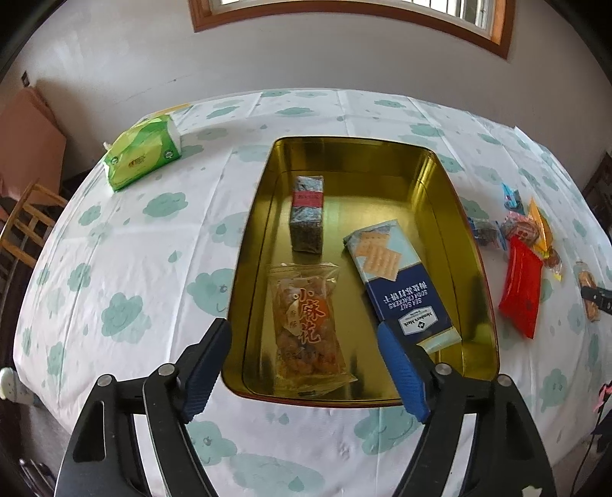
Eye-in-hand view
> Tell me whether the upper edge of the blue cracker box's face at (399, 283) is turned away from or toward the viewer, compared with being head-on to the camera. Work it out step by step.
Normal (right, down, forward): x=-0.07, y=-0.55, z=-0.83
Result: Away from the viewer
